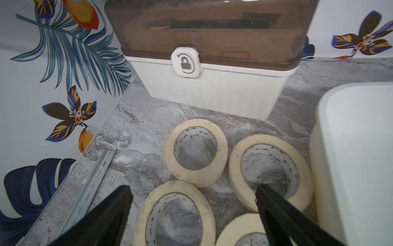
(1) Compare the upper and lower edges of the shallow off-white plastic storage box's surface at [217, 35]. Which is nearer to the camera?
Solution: Upper.
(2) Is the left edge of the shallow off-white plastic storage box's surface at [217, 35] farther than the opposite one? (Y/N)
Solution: Y
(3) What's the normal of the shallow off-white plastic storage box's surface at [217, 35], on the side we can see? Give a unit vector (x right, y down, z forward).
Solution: x=-0.34, y=0.75, z=-0.57
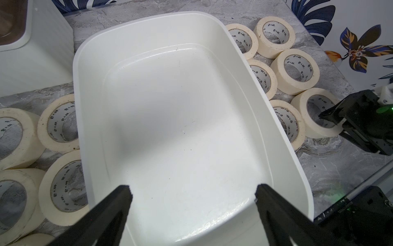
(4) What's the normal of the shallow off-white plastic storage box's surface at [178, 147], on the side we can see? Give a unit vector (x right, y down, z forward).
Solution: x=0.10, y=-0.26, z=-0.96
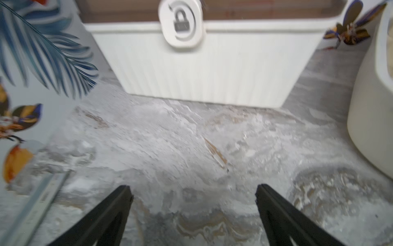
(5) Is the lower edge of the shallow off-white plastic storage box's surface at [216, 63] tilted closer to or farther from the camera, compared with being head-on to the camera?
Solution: Farther.
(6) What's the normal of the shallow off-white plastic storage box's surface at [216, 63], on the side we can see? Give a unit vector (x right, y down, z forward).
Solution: x=-0.21, y=0.81, z=-0.55
